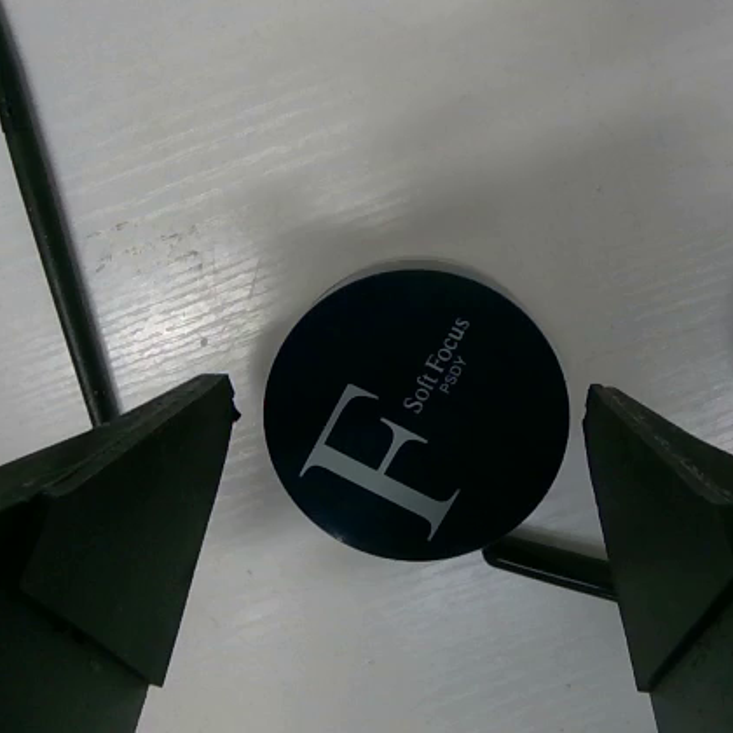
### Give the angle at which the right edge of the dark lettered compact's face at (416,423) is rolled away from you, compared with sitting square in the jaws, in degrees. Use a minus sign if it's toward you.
1

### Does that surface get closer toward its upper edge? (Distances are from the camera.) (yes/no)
yes

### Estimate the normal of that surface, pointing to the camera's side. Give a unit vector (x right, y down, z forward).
(-0.09, 0.26, -0.96)

